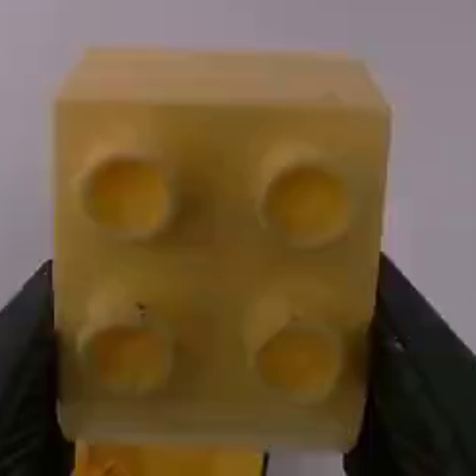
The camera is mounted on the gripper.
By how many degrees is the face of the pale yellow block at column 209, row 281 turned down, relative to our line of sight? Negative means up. 25
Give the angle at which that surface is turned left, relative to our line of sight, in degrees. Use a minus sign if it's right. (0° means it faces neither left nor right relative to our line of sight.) 4
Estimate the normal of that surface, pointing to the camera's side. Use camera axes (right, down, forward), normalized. [-0.03, 0.38, -0.92]
